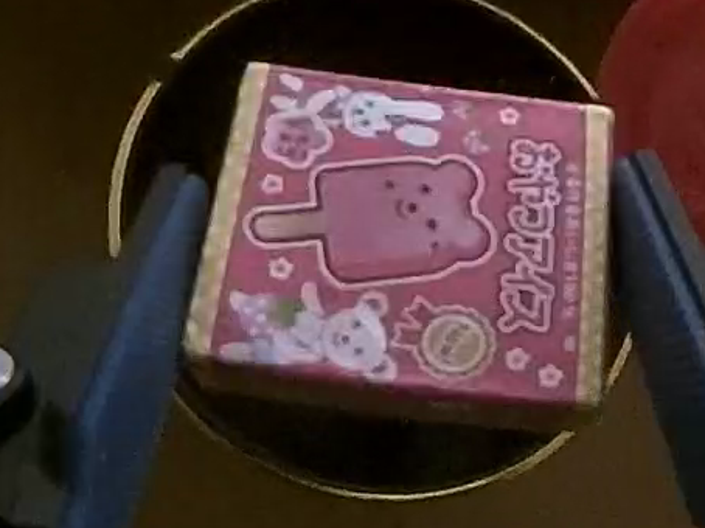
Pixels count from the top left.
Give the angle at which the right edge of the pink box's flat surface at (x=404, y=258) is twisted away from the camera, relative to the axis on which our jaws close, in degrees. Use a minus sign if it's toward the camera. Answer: 2
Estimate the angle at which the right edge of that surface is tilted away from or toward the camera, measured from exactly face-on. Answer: Away by 3 degrees.
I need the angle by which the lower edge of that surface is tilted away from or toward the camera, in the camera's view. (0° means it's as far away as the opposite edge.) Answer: Toward by 22 degrees.
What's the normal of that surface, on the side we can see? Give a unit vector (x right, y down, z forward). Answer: (0.00, -0.36, -0.93)
